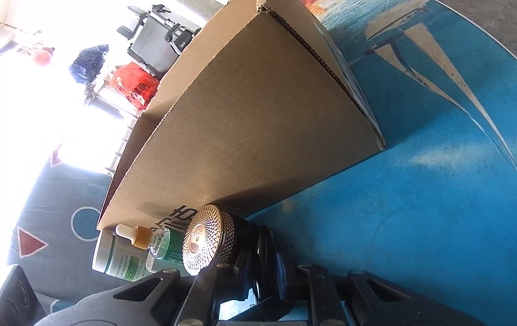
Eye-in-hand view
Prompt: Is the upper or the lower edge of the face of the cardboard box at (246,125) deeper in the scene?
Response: The lower edge

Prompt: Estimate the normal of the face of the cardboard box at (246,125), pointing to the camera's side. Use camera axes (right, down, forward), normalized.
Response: [0.01, 0.78, -0.62]

